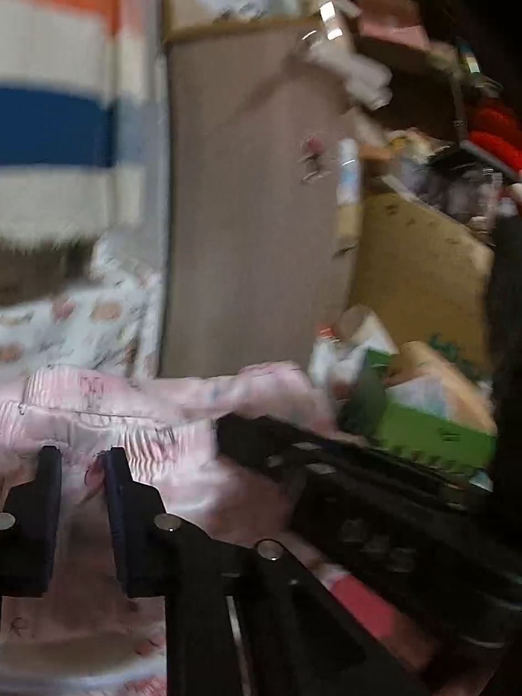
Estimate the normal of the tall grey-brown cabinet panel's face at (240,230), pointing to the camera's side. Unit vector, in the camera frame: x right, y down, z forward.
(-0.36, 0.29, -0.89)
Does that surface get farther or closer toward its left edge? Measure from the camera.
farther
